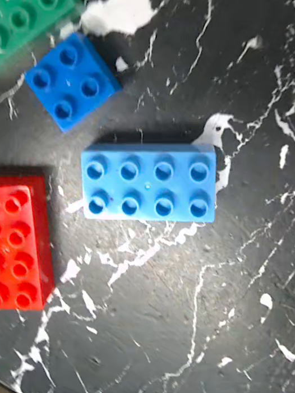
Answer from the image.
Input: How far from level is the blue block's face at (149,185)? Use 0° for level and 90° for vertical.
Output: 1 degree
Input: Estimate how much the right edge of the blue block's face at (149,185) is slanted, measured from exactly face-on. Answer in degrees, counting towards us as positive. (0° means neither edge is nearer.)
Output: 5
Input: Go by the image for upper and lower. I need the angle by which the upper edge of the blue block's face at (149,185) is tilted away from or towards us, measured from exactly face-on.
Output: towards us by 17 degrees
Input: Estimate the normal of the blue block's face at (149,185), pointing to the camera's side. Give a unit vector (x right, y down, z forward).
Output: [-0.09, 0.31, -0.94]
